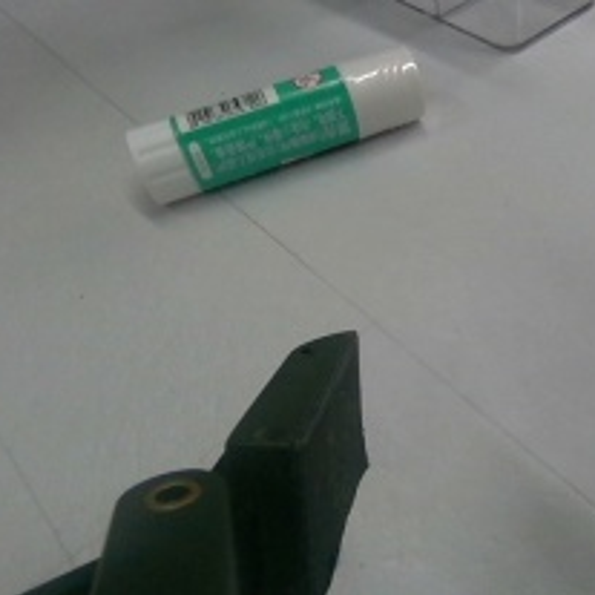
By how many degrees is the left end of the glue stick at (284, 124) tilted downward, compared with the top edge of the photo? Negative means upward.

19

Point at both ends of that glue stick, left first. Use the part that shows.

(139, 174) and (421, 77)

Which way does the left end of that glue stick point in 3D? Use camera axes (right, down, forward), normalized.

[-0.92, 0.39, 0.01]

